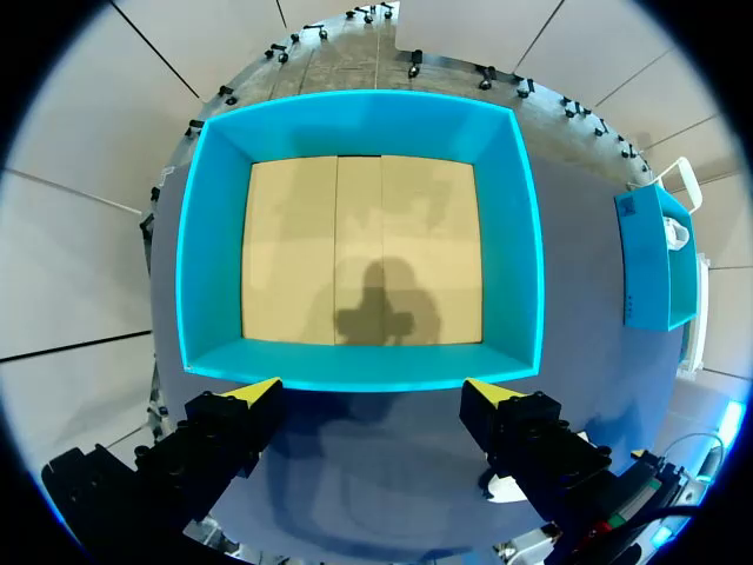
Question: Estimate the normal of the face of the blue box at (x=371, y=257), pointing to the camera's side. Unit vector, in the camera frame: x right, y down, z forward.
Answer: x=0.02, y=-0.02, z=-1.00

